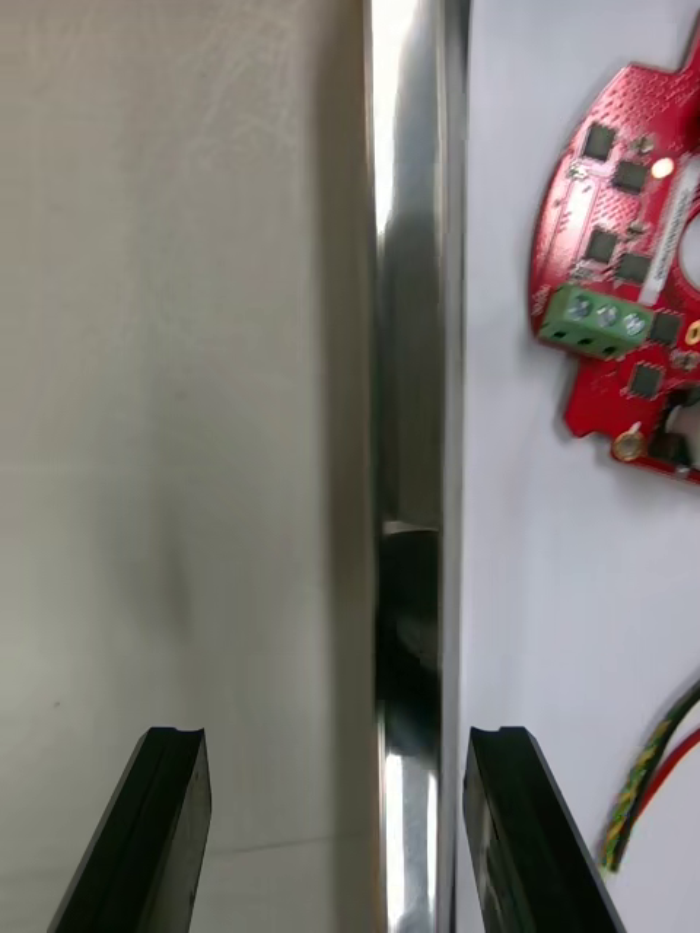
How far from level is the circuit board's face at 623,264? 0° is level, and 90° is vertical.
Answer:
2 degrees
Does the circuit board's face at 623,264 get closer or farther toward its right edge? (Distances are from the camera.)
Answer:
farther
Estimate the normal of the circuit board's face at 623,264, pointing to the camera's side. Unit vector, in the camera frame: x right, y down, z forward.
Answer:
(0.11, 0.19, -0.98)
